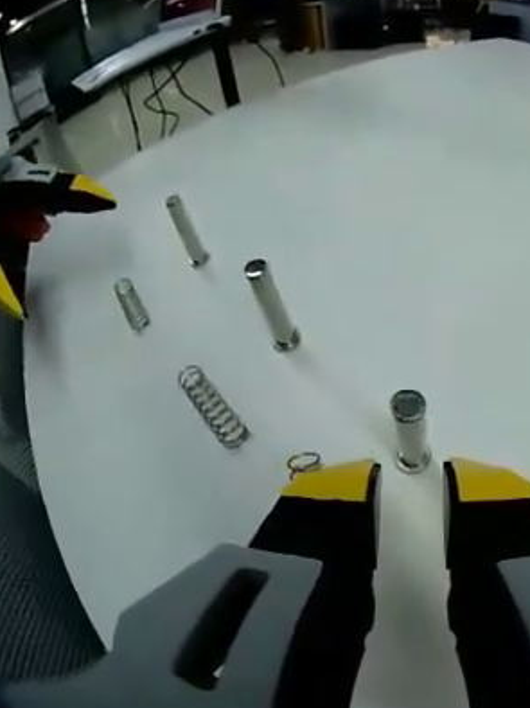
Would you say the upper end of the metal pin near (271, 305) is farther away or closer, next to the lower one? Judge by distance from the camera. closer
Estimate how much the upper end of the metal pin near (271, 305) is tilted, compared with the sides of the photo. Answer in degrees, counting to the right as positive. -23
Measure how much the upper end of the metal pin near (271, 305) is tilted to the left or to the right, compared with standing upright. 0°
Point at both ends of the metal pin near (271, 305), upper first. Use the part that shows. (252, 260) and (291, 349)
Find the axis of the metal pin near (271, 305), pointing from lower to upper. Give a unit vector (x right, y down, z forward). (-0.32, -0.57, -0.75)
